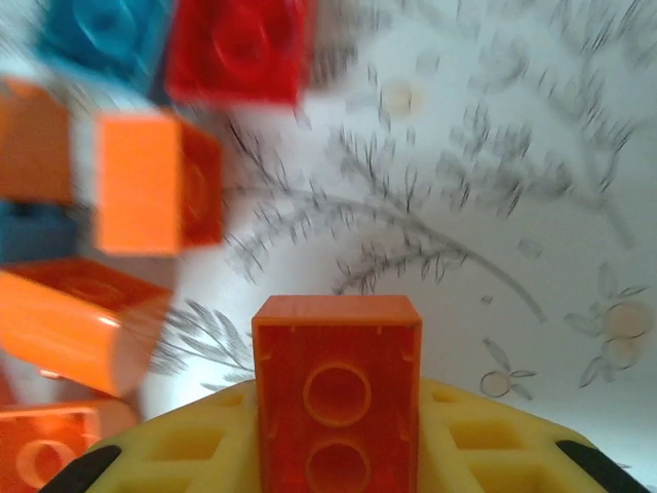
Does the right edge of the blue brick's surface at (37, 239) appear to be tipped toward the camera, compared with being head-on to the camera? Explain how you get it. Normal (right, down, forward): [0.99, 0.06, -0.12]
Result: No
